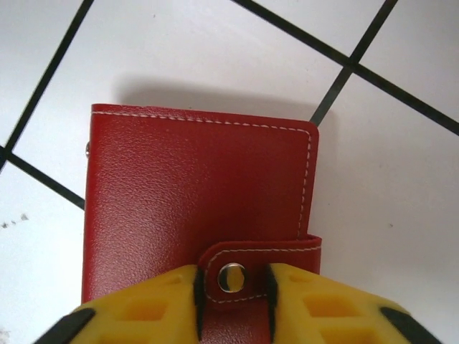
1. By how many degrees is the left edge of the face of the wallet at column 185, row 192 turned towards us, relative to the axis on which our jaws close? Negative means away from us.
1
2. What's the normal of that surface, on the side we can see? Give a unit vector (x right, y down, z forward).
(0.00, 0.06, -1.00)
